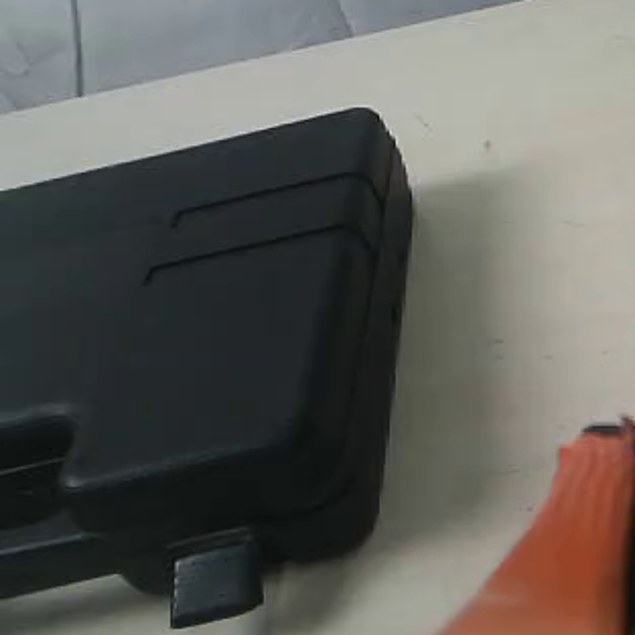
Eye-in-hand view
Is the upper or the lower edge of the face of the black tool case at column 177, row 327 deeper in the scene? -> upper
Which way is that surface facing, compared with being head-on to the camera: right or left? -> left
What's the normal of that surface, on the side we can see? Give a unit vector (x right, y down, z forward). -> [-0.38, -0.73, -0.57]
